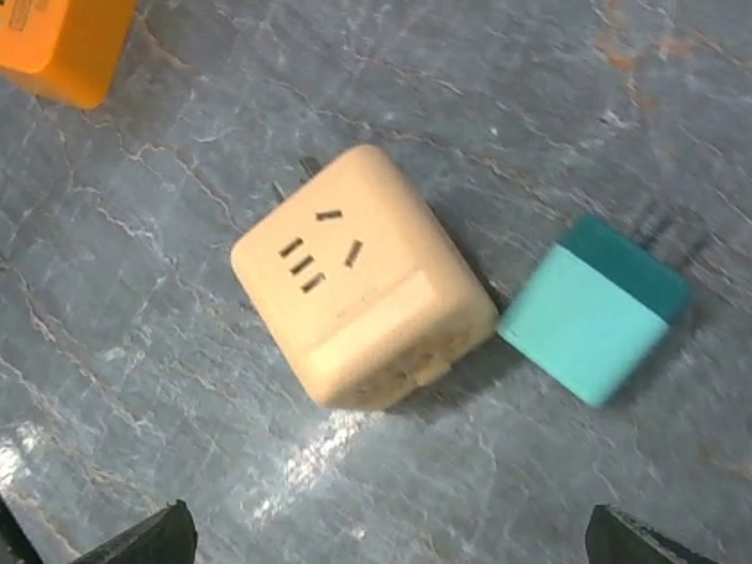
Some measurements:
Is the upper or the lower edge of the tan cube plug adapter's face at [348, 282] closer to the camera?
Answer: Lower.
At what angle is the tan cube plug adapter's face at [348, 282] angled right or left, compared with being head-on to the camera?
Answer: 21 degrees left.
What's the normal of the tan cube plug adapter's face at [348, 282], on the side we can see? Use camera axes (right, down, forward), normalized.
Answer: [-0.32, -0.22, -0.92]
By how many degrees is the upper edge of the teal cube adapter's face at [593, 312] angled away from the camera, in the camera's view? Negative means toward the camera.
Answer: 9
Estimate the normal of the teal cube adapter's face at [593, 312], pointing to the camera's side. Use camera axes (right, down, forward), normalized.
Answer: [-0.33, -0.19, -0.93]
